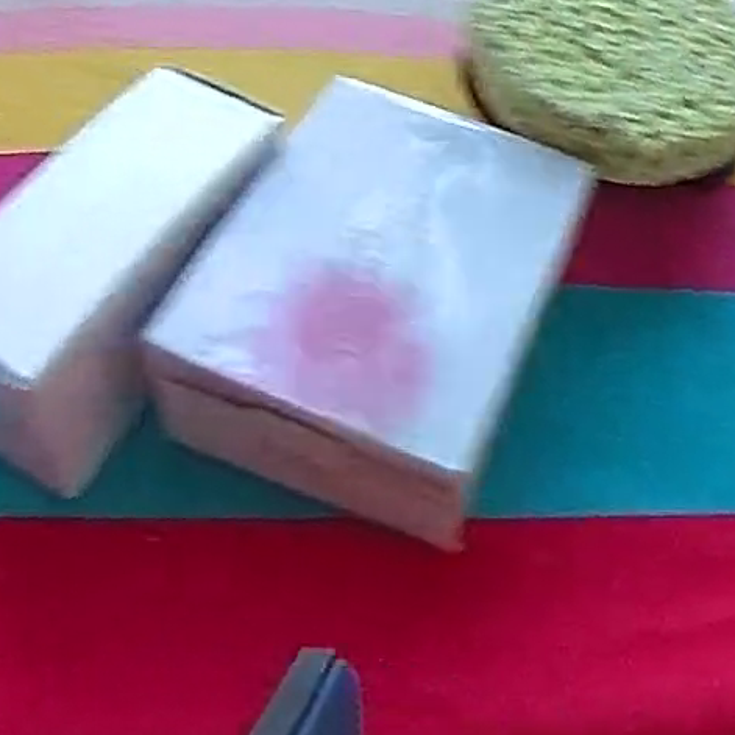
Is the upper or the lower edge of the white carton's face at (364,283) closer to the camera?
the lower edge

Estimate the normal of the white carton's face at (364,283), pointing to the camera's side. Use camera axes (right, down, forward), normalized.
(0.07, -0.55, -0.83)

